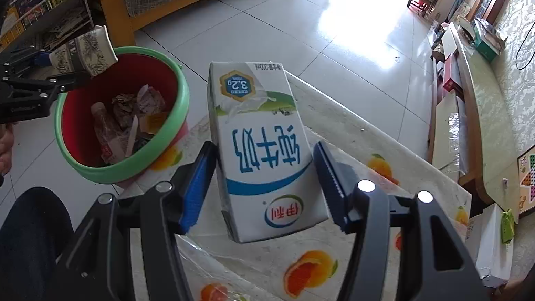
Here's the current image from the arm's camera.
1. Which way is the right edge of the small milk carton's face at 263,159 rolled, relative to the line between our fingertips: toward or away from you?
Away
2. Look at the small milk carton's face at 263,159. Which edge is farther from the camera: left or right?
Right
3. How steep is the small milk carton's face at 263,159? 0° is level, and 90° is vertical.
5°
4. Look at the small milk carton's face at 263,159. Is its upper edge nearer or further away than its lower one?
Further away
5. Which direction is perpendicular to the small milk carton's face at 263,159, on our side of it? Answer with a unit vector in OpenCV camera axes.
x=0.21, y=-0.33, z=-0.92
